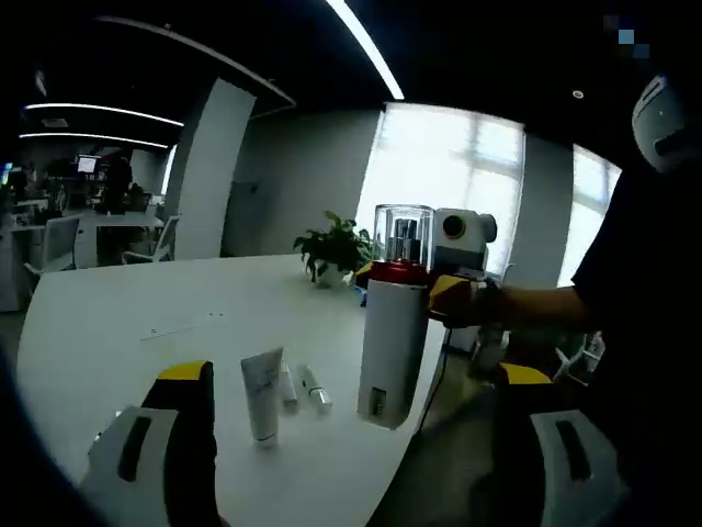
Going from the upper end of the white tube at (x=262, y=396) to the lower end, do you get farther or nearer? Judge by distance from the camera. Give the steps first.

Ends: lower (x=265, y=447); upper (x=262, y=345)
Axis, upper to lower (right, down, forward): (-0.19, 0.97, 0.13)
Result: Farther

